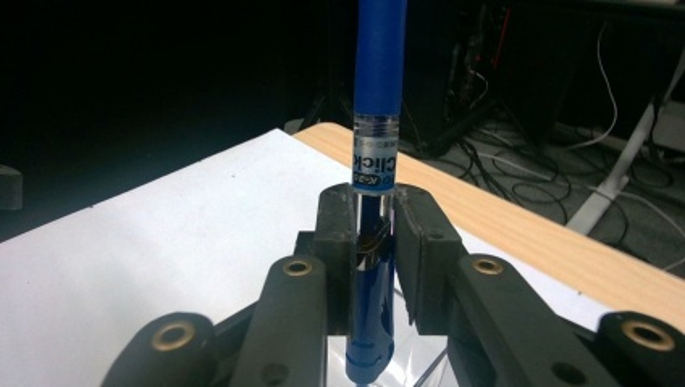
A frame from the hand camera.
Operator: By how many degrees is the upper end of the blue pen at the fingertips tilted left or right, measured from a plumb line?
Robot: left by 6°
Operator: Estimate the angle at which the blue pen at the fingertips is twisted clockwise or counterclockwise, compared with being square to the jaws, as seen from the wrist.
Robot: 0°
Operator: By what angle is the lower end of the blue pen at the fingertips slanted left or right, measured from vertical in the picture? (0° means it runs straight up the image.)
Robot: left by 1°
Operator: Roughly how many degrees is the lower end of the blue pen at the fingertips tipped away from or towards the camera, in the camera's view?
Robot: away by 13°
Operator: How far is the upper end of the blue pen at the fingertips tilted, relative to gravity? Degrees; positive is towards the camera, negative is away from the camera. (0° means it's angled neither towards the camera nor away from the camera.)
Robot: -28
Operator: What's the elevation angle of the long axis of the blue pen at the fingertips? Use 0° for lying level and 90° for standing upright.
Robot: 61°
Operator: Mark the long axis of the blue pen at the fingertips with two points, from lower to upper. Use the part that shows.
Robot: (x=372, y=384) and (x=381, y=0)
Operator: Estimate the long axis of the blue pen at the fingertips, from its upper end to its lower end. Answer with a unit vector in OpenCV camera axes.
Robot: (-0.01, 0.98, 0.17)
